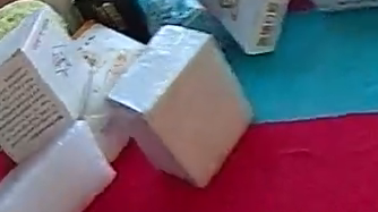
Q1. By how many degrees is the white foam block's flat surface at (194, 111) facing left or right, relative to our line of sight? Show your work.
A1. Normal (right, down, forward): [0.52, 0.14, -0.84]
Result: 32 degrees right

